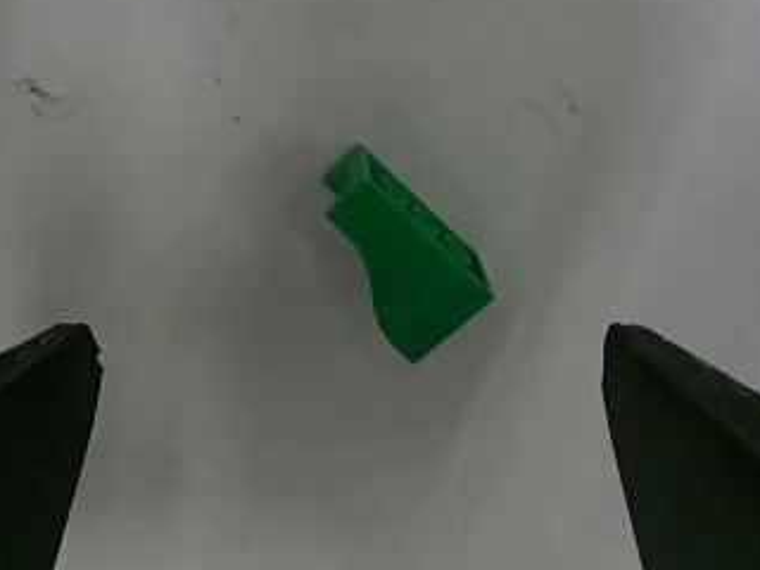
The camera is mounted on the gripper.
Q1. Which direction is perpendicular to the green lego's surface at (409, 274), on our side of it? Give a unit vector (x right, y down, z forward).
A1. x=0.03, y=0.49, z=-0.87

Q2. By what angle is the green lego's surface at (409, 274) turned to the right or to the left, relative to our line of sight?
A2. 4° to the right

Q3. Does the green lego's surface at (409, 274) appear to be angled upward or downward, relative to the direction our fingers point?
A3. Upward

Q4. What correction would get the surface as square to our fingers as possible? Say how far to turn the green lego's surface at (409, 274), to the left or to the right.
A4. Turn it 2° to the left

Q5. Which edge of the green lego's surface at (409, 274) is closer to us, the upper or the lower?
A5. The upper edge

